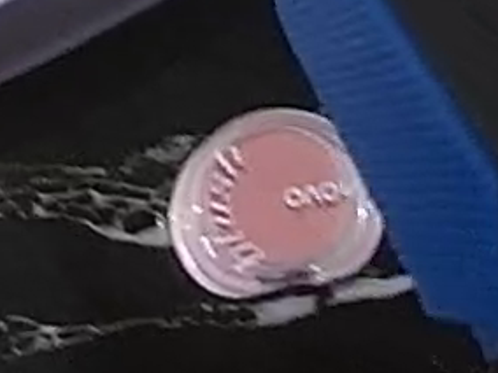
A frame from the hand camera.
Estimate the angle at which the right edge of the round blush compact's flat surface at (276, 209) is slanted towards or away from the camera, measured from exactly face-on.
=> Away by 21 degrees.
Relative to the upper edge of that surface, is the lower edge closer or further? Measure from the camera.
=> Closer.
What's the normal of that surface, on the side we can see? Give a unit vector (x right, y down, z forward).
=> (0.33, -0.21, -0.92)
